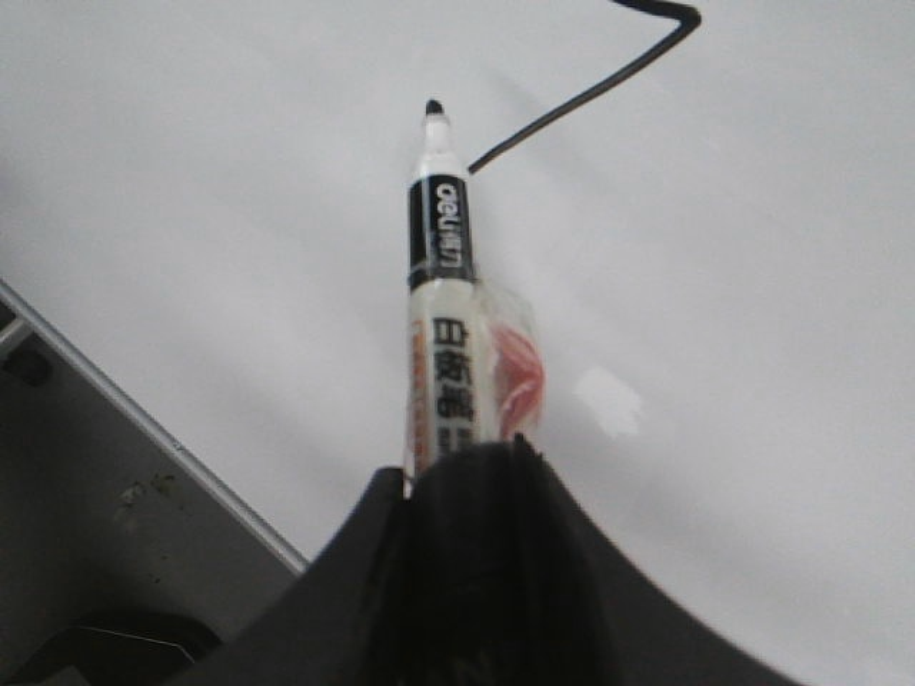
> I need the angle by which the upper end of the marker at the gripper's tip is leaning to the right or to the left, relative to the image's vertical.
To the left by 2 deg
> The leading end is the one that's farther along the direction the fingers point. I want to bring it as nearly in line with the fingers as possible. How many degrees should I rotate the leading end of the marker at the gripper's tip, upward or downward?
Turn it downward by 36 deg
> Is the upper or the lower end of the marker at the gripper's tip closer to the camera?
The lower end
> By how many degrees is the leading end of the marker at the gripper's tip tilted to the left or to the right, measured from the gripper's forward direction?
To the left by 2 deg
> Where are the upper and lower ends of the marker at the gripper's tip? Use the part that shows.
(435, 100) and (447, 475)
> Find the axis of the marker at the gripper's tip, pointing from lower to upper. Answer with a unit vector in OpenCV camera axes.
(-0.04, -0.85, 0.53)
